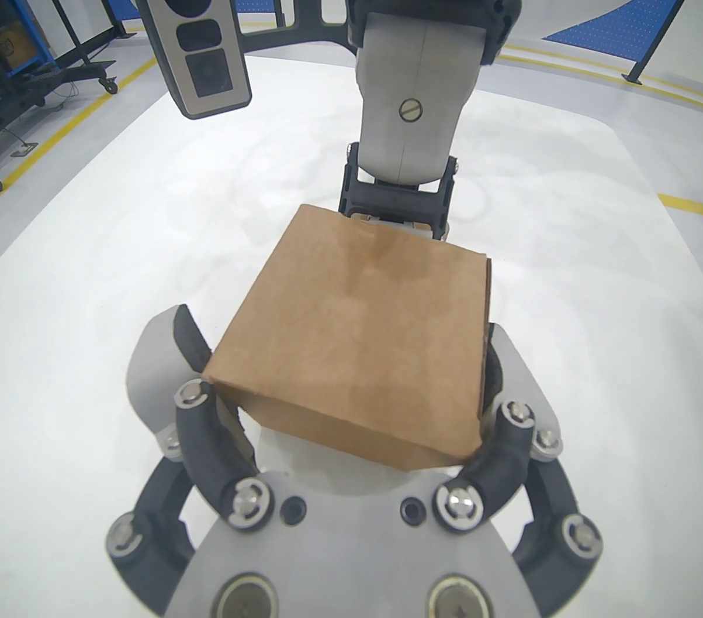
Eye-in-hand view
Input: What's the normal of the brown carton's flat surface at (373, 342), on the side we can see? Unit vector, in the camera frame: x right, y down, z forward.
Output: [0.09, -0.48, -0.87]
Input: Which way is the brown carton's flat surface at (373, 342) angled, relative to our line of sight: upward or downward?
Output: up
